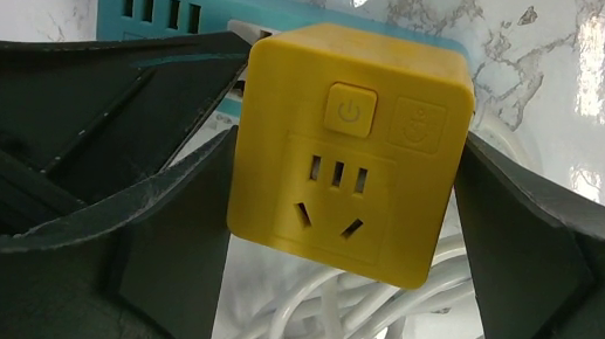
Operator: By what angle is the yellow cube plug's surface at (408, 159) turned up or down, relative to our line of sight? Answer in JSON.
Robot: {"direction": "down", "degrees": 19}
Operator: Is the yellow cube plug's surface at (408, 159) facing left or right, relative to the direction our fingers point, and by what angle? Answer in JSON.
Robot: {"direction": "left", "degrees": 13}
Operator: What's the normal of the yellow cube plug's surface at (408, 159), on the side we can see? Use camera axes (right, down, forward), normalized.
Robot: (-0.27, 0.34, -0.90)
